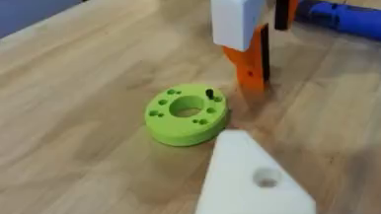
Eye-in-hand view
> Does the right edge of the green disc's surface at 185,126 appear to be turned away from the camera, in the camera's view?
No.
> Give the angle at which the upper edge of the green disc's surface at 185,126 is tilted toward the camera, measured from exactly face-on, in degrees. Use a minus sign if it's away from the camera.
-47
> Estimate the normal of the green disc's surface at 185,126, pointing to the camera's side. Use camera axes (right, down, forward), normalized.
(-0.17, -0.75, -0.64)
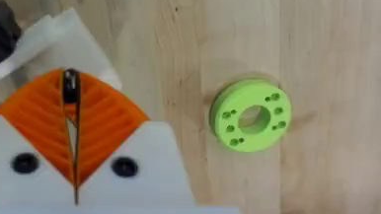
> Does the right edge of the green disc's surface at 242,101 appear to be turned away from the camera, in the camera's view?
Yes.
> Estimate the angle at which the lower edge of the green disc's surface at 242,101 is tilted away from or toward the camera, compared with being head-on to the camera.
27 degrees away.
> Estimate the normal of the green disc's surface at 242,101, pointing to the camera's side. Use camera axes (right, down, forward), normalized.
(0.34, 0.42, -0.84)
